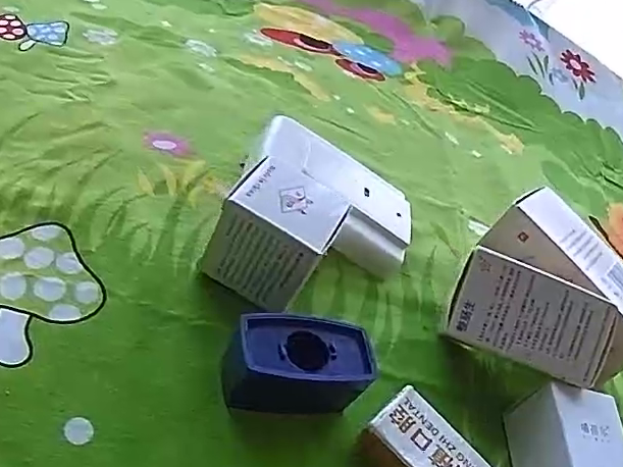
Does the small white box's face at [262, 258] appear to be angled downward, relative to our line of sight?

yes

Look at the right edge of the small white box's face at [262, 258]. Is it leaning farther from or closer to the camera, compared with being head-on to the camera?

closer

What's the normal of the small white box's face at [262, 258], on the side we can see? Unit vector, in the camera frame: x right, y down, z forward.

x=-0.32, y=0.52, z=-0.79

